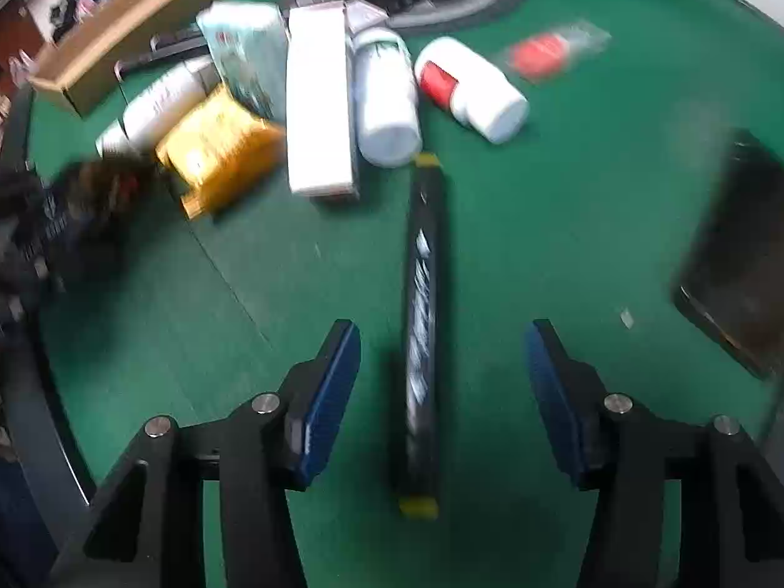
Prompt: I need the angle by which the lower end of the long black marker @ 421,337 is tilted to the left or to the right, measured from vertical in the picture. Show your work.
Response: Ends: lower 418,518; upper 427,153
Result: 1 degree left

